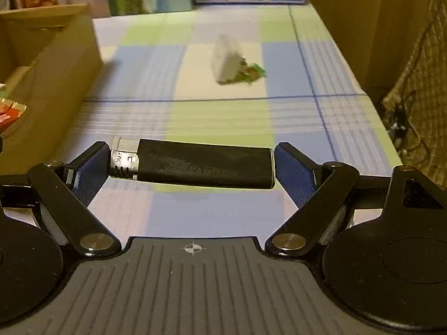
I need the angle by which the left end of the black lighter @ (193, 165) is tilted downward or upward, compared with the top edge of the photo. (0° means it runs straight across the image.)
up by 5°
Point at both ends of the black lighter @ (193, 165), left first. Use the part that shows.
(110, 155) and (275, 169)
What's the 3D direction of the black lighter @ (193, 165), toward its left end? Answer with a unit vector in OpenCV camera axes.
x=-0.99, y=-0.07, z=-0.09
